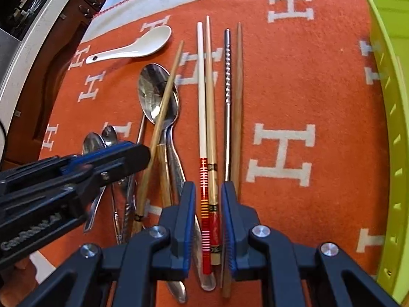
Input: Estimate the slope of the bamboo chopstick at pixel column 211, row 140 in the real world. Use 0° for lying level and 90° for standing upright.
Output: 1°
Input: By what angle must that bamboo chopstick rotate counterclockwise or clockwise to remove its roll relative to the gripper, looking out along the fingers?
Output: turn it 2° clockwise
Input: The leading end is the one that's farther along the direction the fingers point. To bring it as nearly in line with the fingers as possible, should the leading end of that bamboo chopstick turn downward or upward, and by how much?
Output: turn it 53° downward
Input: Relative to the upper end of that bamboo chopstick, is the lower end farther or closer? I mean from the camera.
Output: closer
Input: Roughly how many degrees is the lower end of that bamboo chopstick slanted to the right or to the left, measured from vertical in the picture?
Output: 2° to the right
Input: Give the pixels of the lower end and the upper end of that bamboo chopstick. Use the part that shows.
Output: column 215, row 265 and column 207, row 16
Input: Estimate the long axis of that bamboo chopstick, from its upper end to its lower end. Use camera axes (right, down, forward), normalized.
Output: x=0.02, y=0.96, z=-0.28
